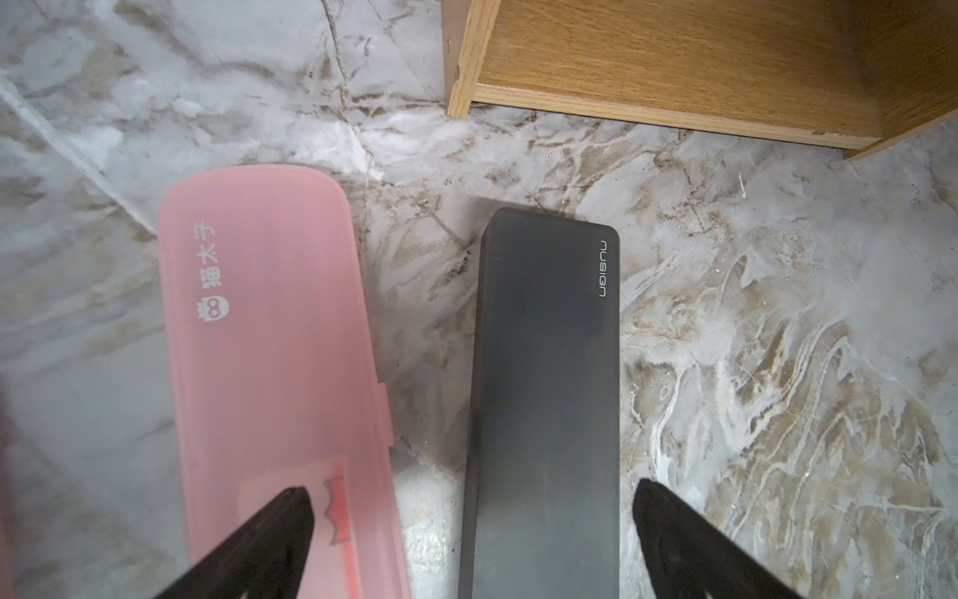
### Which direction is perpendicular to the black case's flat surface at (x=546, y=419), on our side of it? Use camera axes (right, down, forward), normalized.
[0.23, -0.17, -0.96]

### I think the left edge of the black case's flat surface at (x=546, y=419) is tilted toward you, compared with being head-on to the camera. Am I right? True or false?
True

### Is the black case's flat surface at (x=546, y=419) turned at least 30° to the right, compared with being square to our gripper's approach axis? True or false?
False

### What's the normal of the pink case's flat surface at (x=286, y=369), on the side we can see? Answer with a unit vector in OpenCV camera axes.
[0.27, -0.17, -0.95]

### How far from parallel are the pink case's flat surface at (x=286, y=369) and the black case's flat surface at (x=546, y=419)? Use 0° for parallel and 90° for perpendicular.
2°

